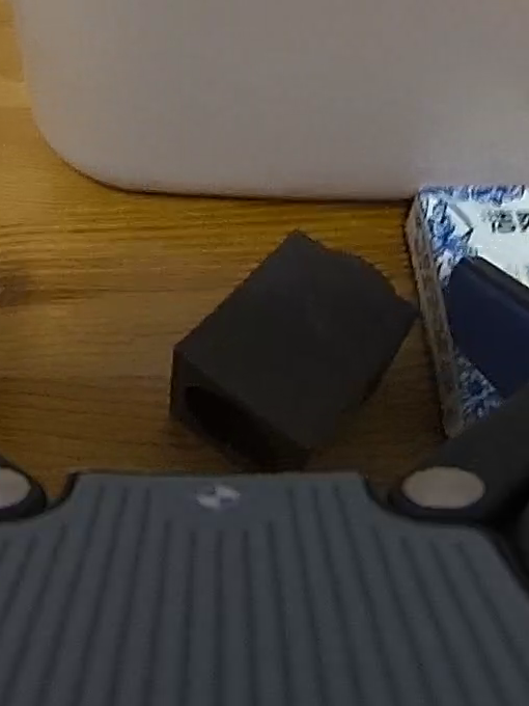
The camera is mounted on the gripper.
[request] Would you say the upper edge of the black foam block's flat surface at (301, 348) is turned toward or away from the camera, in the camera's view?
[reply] away
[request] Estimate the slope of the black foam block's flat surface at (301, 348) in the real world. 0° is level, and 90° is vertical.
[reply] 1 deg
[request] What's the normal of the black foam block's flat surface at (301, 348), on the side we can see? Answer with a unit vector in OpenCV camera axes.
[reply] x=0.13, y=-0.43, z=-0.89
